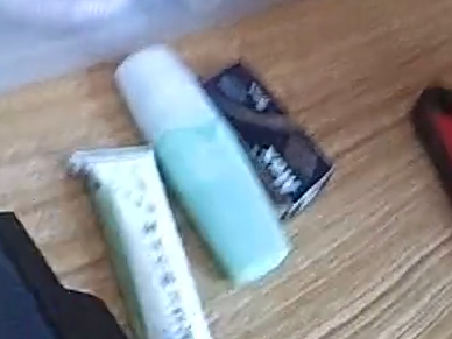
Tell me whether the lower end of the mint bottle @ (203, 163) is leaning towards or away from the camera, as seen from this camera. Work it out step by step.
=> Ends: lower (261, 278); upper (137, 50)
Axis, upper to lower (right, down, forward): (0.51, 0.84, -0.20)
Result: towards
